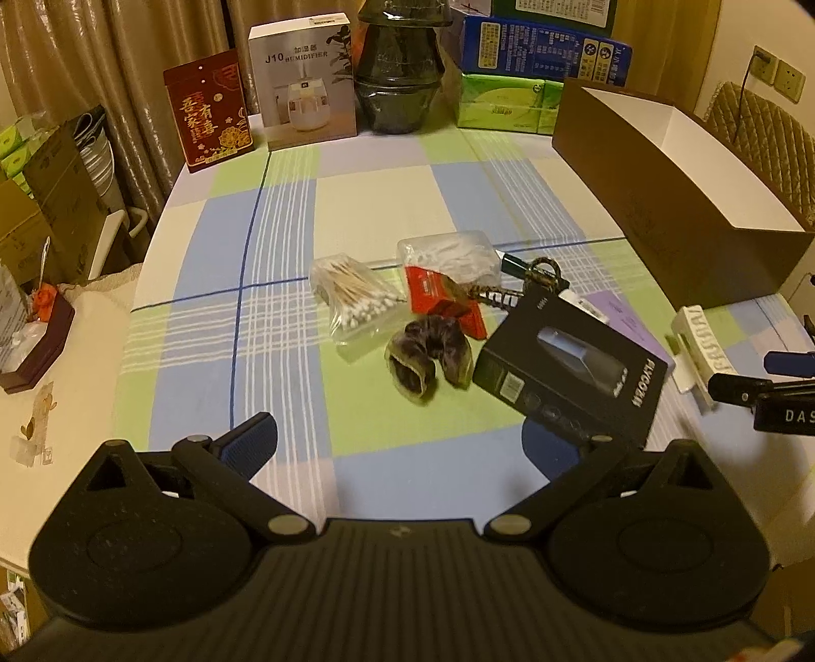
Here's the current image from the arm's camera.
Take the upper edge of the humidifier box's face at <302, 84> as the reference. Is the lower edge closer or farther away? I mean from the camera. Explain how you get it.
Normal (right, down, forward): x=0.26, y=0.79, z=-0.56
Result: Farther away.
